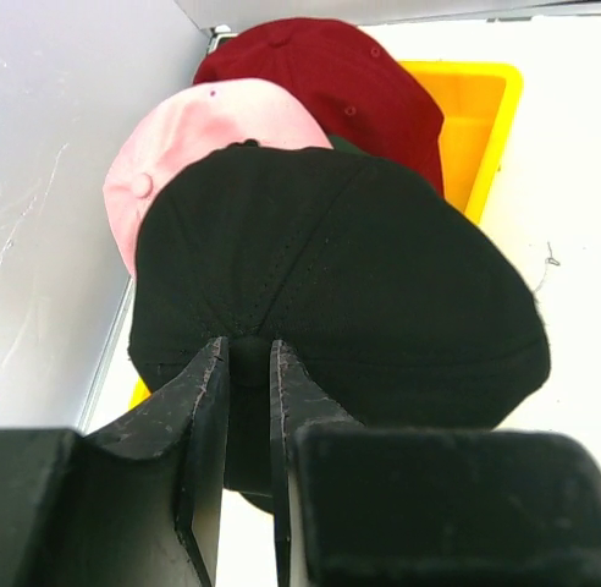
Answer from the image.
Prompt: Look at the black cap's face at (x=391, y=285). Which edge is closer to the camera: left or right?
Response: Left.

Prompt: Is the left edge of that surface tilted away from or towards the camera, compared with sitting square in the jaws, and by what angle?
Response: 7° towards.

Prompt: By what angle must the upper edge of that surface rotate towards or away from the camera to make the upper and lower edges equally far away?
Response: Turn it 24° towards the camera.

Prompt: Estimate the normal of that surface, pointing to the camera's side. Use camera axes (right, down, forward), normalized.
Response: [0.17, -0.38, -0.91]

